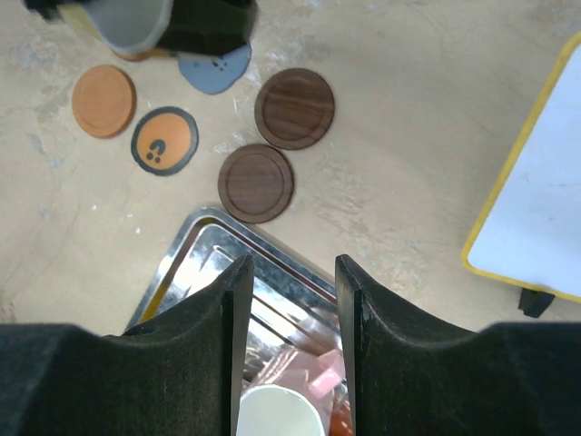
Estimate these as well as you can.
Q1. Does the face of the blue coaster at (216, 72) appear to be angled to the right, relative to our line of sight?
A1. Nope

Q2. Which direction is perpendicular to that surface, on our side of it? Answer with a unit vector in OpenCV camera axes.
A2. (-0.24, 0.02, -0.97)

